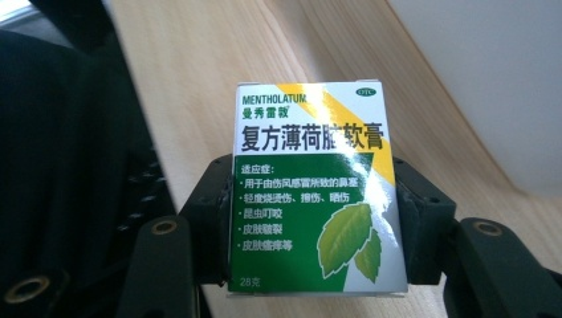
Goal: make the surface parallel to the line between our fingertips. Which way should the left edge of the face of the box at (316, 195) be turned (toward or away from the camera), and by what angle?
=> turn it 2 deg toward the camera
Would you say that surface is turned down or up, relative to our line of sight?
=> up
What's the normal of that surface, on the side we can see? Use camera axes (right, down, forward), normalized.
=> x=-0.03, y=-0.30, z=-0.95
